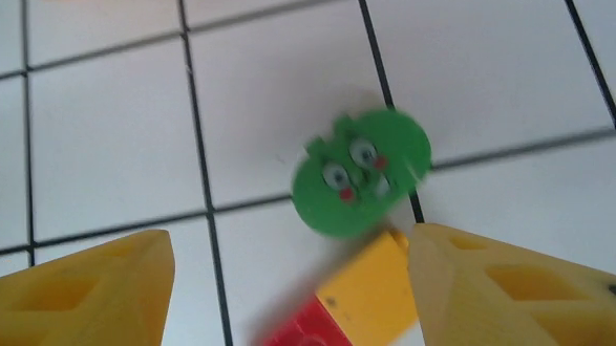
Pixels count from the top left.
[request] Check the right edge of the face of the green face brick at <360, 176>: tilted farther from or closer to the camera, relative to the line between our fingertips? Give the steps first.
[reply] Normal (right, down, forward): x=-0.10, y=-0.05, z=-0.99
Line between the fingertips: x=1.00, y=-0.02, z=0.05
Result: Closer.
